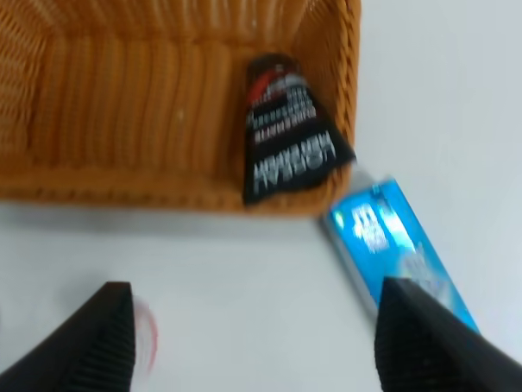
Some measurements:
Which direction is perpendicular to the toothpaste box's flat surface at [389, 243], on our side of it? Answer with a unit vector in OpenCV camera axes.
(-0.05, -0.11, -0.99)
